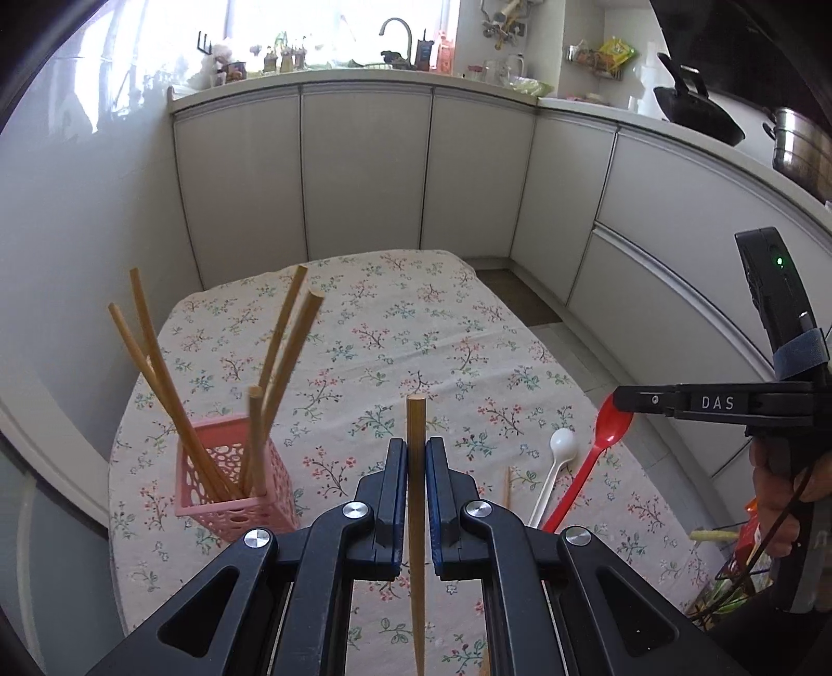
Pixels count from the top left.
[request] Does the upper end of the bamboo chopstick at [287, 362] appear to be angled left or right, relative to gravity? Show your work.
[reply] Ends: upper [316, 293]; lower [263, 433]
Axis, lower to upper (right, down, forward): [0.51, -0.75, -0.43]
Up: [0.07, -0.77, -0.64]
Result: right
